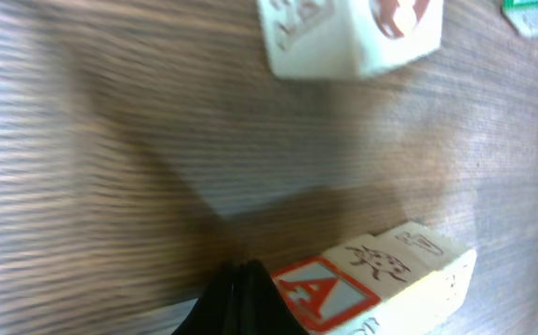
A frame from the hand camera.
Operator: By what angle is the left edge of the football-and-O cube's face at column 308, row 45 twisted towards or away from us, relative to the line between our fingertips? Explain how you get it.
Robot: Normal (right, down, forward): (-0.79, 0.40, -0.46)
Line between the fingertips: (1.00, 0.01, 0.09)
Result: 56° away from us
